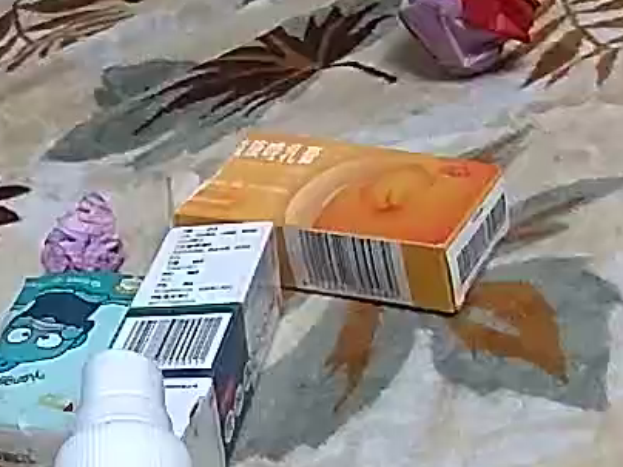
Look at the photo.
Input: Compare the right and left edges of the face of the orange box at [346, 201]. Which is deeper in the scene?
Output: left
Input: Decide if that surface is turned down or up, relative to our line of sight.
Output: up
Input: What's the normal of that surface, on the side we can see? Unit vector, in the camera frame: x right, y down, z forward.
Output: (-0.26, -0.77, -0.58)
